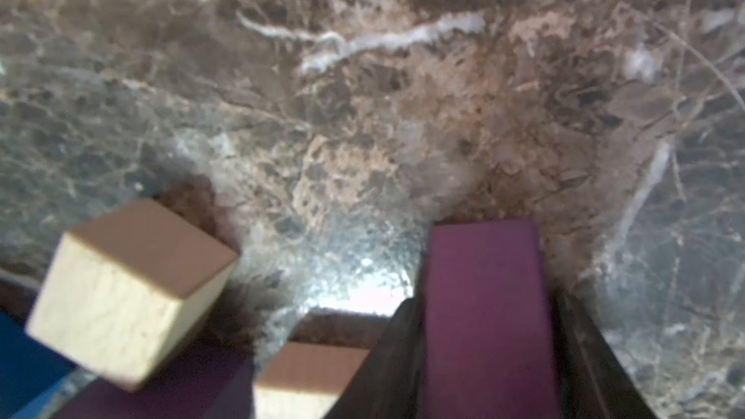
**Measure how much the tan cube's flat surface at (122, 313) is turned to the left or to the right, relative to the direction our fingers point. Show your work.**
Normal (right, down, forward): [-0.31, 0.42, -0.85]
Fingers: [0.26, -0.63, 0.73]
Result: 1 deg to the left

